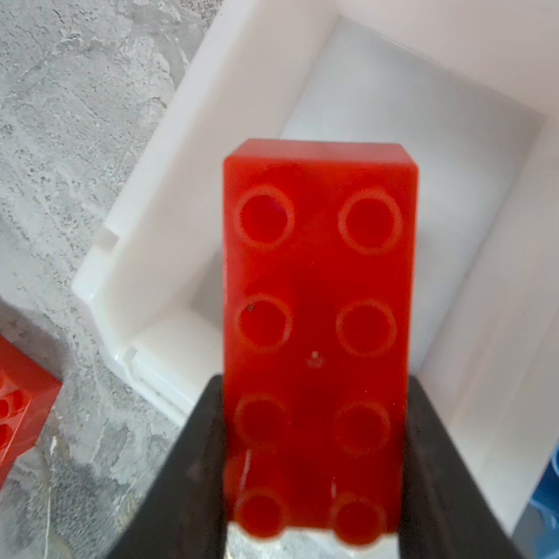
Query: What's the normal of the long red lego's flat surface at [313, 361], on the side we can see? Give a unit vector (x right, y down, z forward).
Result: (-0.12, 0.36, -0.93)
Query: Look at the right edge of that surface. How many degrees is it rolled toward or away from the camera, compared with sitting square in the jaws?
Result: toward by 3°
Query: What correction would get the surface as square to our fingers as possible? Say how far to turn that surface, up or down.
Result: turn it down by 22°
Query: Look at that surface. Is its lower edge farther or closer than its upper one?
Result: farther
